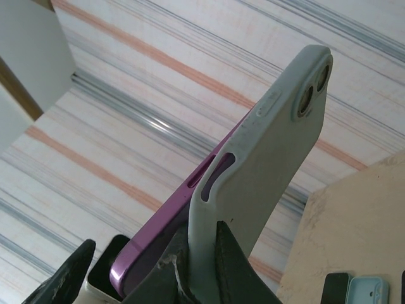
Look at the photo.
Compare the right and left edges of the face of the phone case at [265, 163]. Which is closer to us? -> left
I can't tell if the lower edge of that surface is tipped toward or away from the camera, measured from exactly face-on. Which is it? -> away
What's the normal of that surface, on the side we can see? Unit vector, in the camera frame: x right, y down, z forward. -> (0.73, 0.34, -0.59)
